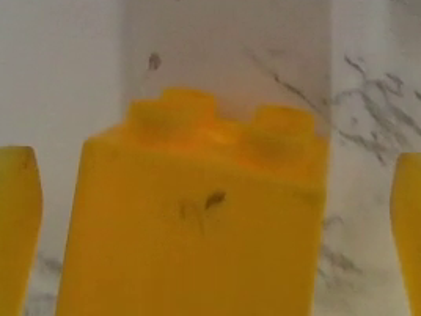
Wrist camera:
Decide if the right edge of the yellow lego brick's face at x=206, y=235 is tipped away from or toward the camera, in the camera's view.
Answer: Toward the camera
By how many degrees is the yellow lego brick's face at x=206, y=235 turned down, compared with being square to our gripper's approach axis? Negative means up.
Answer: -26
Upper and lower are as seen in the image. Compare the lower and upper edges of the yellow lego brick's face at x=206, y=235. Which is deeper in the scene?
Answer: The lower edge
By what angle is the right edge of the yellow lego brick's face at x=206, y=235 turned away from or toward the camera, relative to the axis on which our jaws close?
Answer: 13 degrees toward the camera
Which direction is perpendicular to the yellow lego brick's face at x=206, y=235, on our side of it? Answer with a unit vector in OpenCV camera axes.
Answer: (-0.24, 0.30, -0.92)
